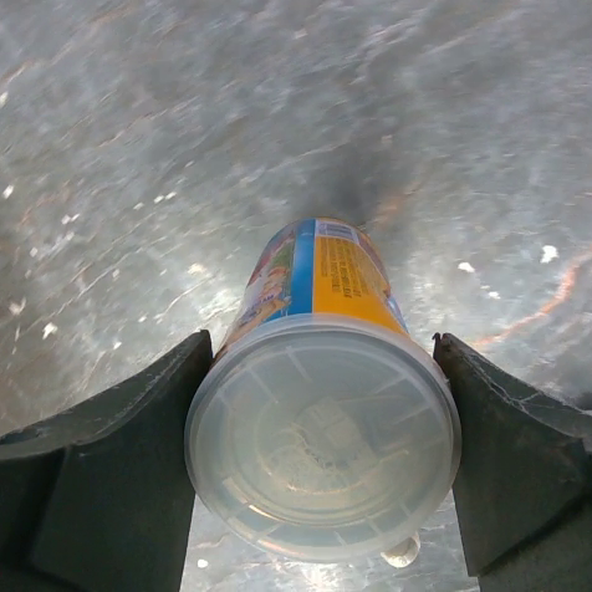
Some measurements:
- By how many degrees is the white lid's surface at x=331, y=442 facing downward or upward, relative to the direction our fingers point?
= 40 deg up
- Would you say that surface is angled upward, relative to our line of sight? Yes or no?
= no
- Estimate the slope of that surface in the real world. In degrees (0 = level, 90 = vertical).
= 7 deg
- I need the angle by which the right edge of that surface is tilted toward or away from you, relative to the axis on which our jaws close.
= 0 deg
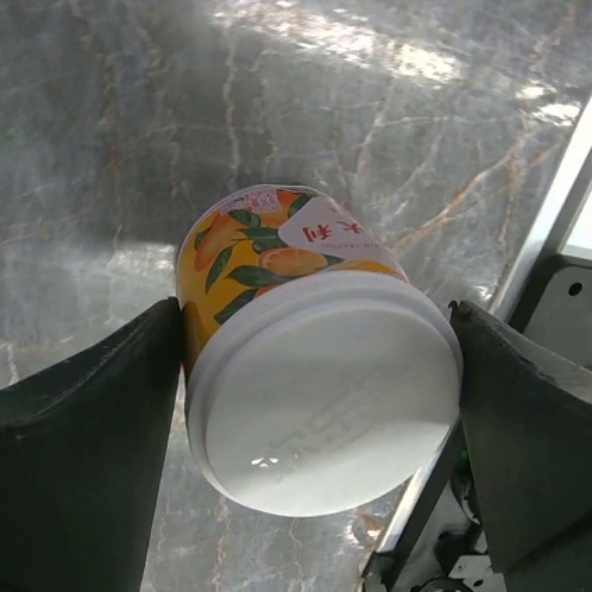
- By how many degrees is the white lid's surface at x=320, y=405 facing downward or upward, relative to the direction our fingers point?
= 24 deg up
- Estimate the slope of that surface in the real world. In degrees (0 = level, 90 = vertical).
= 1 deg
